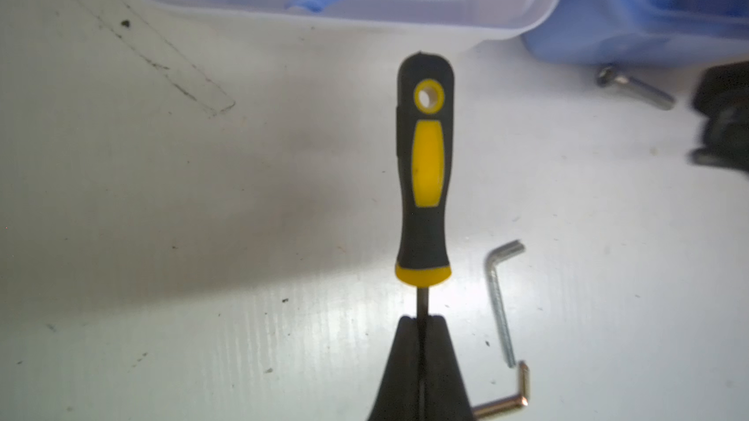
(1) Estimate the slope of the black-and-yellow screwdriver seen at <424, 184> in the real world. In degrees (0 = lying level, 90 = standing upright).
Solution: 6 degrees
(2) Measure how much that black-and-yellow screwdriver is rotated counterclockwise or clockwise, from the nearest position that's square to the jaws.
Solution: 0 degrees
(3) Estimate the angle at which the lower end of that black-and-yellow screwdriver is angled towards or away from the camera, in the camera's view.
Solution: away by 12 degrees
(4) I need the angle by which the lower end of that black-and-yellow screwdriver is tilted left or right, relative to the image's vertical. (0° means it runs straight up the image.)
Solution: 0 degrees
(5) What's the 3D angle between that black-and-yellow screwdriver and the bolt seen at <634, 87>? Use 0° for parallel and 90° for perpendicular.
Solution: 74 degrees
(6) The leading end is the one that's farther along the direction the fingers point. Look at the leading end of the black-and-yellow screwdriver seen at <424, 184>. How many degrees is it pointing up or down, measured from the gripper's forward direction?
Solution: up by 70 degrees
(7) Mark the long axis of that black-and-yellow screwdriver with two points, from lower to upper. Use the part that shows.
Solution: <423, 322> and <424, 53>
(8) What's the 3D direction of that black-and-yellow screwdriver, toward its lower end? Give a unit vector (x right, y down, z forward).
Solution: [0.02, 0.97, 0.25]
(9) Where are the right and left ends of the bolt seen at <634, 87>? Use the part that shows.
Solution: <674, 105> and <598, 70>
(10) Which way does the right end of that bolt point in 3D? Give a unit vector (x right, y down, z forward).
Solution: [0.96, 0.22, 0.15]
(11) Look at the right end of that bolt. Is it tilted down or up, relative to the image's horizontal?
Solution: down
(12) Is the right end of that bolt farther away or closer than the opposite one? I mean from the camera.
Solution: farther away
